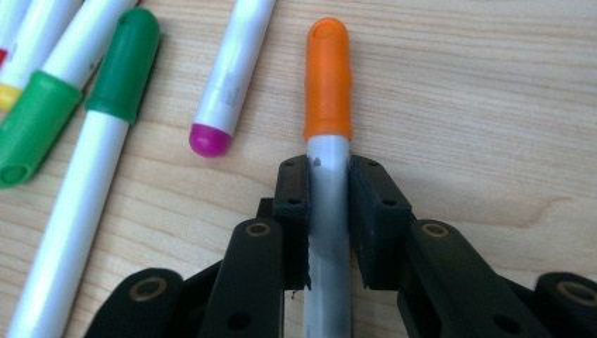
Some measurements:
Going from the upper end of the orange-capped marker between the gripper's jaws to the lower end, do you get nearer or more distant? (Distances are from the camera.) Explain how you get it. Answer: Ends: lower (327, 138); upper (330, 17)
Axis, upper to lower (right, down, forward): [-0.04, 0.98, -0.18]
Result: Nearer
